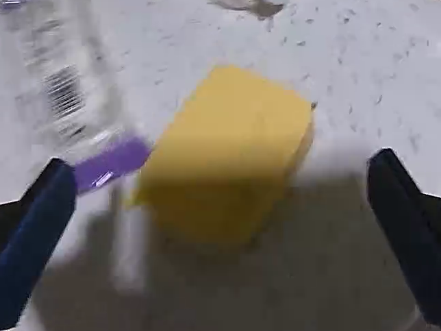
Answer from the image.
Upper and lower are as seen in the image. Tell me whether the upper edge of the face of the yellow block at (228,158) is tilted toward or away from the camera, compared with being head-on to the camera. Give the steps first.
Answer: Normal (right, down, forward): [-0.22, -0.24, -0.95]
Result: Away.
